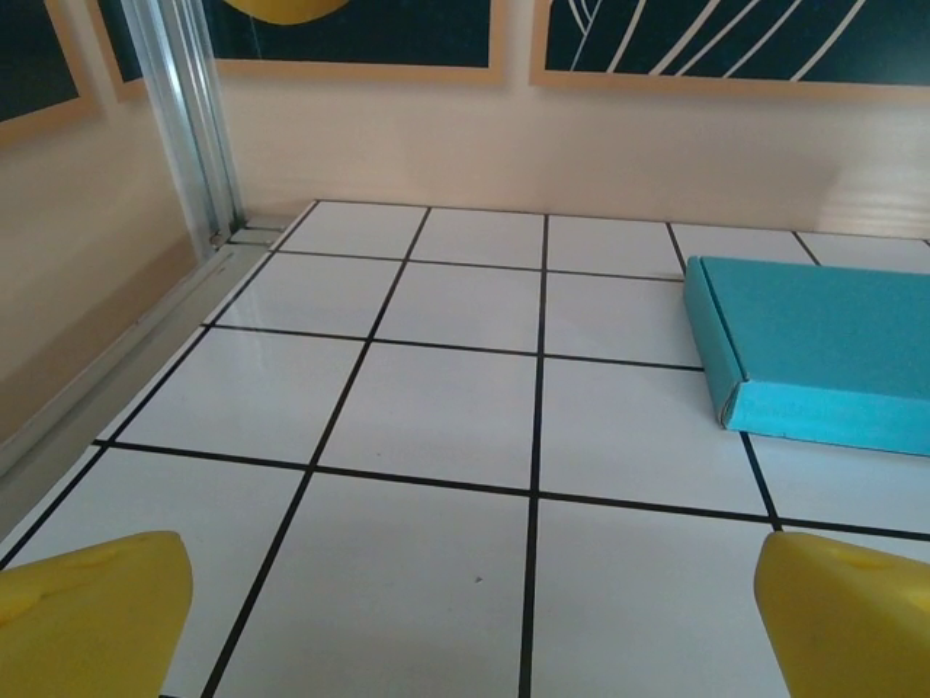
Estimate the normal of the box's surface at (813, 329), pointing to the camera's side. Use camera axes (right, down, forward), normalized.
[-0.01, -0.81, -0.59]
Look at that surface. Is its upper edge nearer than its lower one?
no
